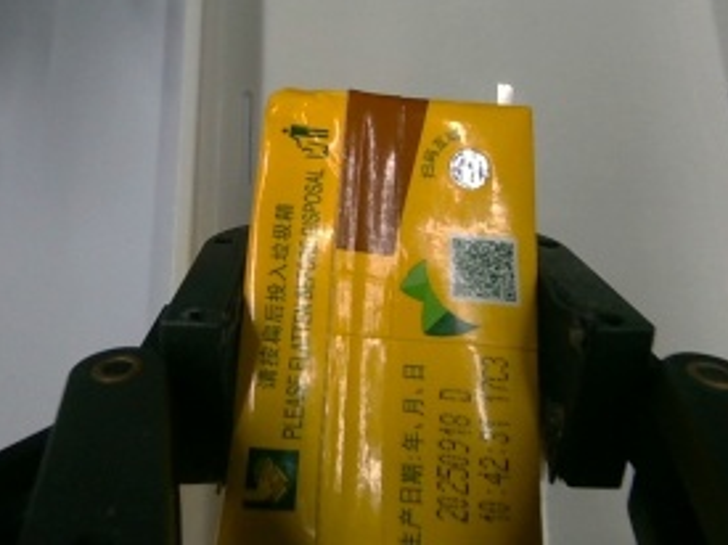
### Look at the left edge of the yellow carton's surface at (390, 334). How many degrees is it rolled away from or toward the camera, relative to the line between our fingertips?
2° away.

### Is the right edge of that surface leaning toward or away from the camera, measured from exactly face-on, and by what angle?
6° away.

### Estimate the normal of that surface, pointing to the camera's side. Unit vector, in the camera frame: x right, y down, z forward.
(0.05, -0.24, -0.97)

